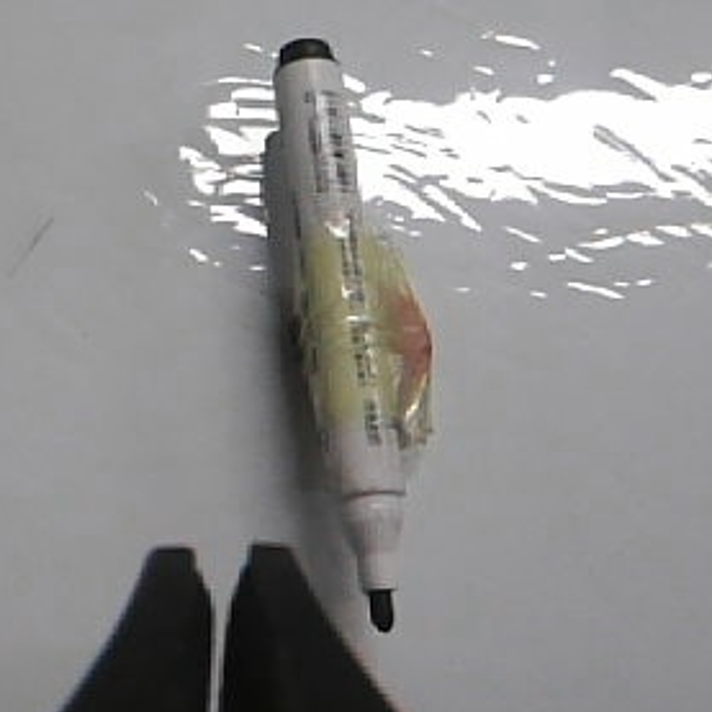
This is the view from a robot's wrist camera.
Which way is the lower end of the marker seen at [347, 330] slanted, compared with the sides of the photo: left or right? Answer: right
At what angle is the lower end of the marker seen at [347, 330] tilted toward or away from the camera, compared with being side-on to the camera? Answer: toward the camera by 18°
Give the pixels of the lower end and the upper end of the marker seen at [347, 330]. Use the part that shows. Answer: [399, 629] and [297, 40]
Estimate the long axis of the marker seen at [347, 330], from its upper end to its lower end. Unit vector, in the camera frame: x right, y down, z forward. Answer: (0.16, 0.95, -0.28)
